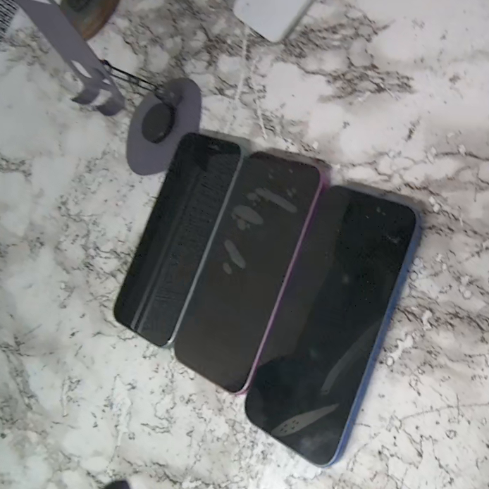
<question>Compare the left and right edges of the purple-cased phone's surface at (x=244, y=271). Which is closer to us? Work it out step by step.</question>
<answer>Normal (right, down, forward): x=-0.62, y=-0.25, z=-0.74
Result: right</answer>
